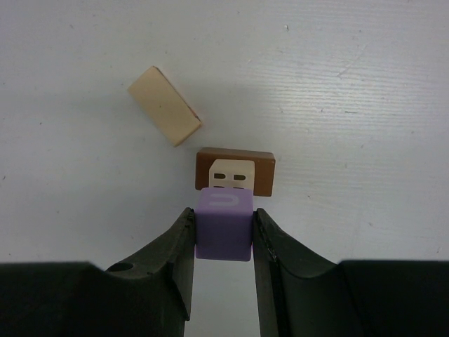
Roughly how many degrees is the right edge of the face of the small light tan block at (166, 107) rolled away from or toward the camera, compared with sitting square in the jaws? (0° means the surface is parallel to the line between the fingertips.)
Toward by 5°
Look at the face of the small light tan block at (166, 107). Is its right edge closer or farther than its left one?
Closer
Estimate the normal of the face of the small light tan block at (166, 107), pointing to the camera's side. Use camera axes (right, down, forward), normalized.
[-0.09, 0.21, -0.97]
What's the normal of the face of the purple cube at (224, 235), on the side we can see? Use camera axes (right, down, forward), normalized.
[-0.07, 0.33, -0.94]
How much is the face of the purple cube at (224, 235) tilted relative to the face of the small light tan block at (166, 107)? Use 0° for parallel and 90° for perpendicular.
7°
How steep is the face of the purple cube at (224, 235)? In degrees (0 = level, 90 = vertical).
7°
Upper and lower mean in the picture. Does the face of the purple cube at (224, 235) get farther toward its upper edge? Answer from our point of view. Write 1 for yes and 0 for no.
0
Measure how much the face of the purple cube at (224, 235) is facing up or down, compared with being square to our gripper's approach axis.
Up by 28°
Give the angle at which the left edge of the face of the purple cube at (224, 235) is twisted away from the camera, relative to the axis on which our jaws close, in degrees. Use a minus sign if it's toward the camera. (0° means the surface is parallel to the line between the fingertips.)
4
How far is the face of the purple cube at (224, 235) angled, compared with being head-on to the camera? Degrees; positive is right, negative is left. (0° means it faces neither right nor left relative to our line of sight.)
-5
